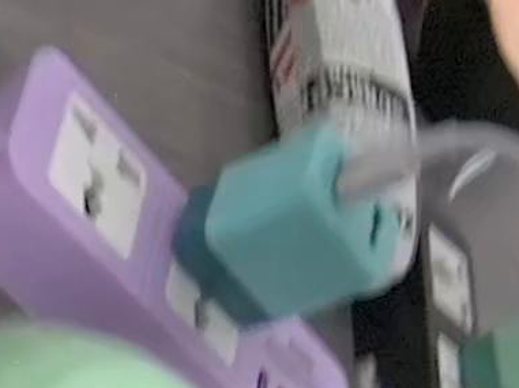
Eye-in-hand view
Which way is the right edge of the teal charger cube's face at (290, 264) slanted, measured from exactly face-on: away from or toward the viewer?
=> Toward.
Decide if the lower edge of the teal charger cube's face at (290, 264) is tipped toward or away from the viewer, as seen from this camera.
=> Away.
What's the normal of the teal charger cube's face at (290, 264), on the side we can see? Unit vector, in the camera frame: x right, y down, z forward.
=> (-0.11, 0.68, -0.72)
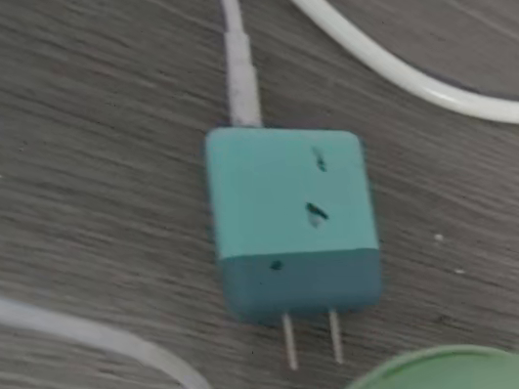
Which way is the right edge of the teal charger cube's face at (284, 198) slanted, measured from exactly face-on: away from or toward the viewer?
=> Away.
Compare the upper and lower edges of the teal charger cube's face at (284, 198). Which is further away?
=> Upper.
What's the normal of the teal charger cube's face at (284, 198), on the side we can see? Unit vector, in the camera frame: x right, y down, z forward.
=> (0.15, -0.25, -0.96)
